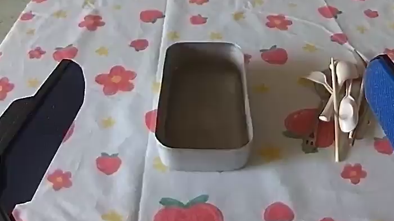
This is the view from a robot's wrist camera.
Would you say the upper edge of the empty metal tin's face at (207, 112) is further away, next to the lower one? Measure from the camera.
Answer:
Yes
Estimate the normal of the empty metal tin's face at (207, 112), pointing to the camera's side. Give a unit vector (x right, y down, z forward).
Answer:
x=-0.01, y=-0.63, z=-0.78
